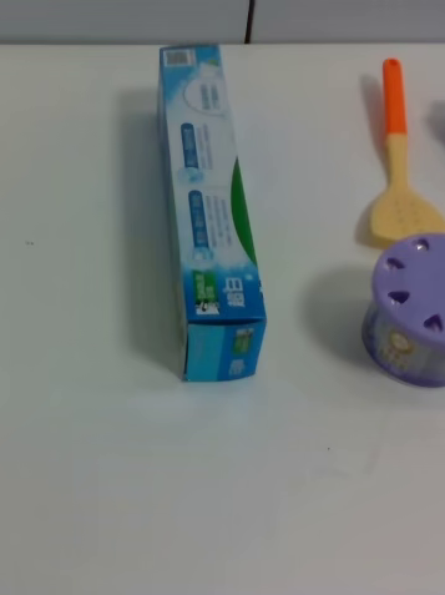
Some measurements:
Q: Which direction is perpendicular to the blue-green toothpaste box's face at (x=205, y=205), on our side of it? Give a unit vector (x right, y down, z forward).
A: x=0.08, y=-0.60, z=-0.80
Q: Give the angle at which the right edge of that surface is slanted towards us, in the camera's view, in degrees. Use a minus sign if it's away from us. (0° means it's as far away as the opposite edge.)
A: -5
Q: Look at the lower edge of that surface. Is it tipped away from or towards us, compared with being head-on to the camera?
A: towards
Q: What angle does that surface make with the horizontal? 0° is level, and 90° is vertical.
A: 1°
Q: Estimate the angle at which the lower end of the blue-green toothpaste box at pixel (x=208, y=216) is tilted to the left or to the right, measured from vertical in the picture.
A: 8° right
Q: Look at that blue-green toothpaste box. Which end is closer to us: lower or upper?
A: lower
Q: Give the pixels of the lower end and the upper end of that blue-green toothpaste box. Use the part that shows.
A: (x=230, y=379) and (x=185, y=44)
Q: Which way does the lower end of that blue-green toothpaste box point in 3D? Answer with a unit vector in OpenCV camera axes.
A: x=0.11, y=0.81, z=-0.58
